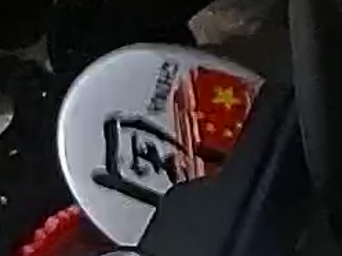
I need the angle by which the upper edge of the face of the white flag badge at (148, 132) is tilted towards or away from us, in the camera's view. away from us by 15 degrees
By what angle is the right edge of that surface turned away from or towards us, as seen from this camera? towards us by 7 degrees
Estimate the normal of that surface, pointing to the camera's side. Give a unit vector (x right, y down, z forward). x=-0.09, y=-0.27, z=-0.96
